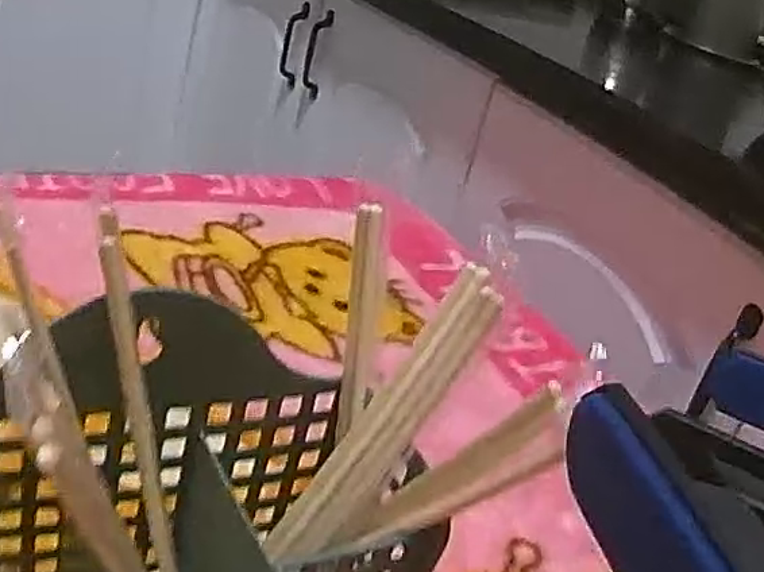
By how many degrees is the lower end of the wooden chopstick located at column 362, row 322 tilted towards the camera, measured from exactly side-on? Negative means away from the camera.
-12
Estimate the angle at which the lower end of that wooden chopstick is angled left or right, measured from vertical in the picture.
Left by 7 degrees
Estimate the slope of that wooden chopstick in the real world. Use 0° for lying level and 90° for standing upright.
69 degrees
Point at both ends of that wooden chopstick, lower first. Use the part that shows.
column 347, row 441 and column 374, row 203
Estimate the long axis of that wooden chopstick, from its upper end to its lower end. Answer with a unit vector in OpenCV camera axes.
[-0.10, 0.98, 0.17]
